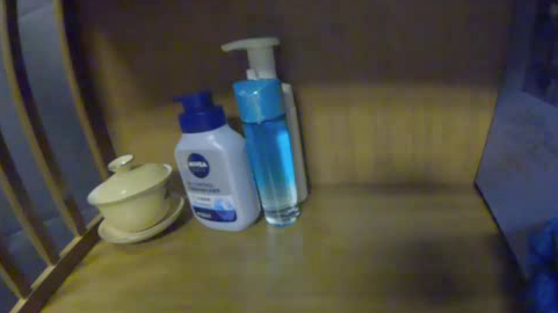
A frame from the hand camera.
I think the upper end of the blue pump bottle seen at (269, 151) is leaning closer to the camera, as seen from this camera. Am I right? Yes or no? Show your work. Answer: Ends: upper (255, 78); lower (284, 224)
Axis, lower to upper (right, down, forward): [-0.15, -0.91, -0.38]
Result: Yes.
